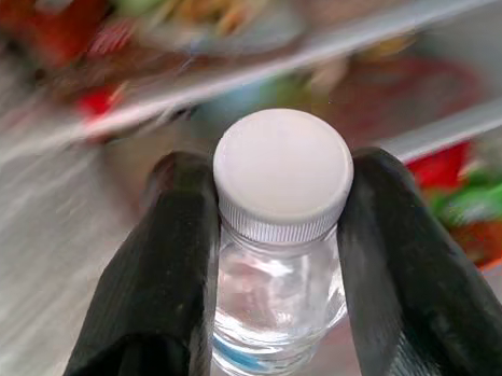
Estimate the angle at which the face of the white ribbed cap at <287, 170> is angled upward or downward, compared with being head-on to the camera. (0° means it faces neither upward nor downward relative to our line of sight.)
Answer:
30° upward
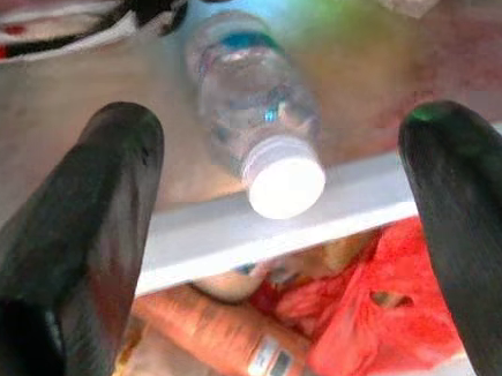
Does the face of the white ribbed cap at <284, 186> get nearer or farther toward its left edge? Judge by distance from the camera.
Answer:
nearer
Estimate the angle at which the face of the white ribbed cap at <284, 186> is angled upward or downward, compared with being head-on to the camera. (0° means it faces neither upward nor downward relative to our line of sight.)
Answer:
33° downward
